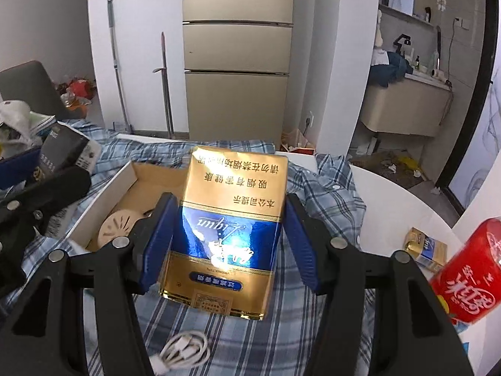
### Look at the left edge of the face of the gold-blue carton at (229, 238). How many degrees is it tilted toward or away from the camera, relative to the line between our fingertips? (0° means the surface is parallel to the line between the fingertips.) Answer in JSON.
{"direction": "away", "degrees": 9}

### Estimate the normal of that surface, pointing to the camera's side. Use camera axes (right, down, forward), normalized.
[-0.05, -0.22, -0.98]

